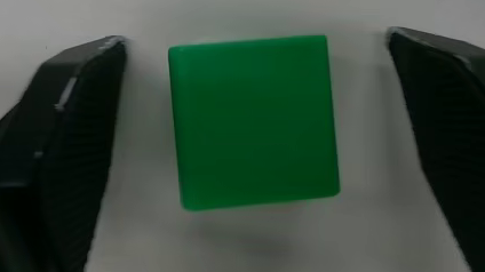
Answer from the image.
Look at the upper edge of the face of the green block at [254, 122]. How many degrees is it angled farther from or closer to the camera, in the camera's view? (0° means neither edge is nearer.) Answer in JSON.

{"direction": "closer", "degrees": 7}

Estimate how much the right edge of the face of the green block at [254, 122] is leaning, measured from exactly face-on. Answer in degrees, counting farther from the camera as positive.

8

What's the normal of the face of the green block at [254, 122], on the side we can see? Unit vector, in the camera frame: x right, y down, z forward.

(0.11, 0.16, -0.98)

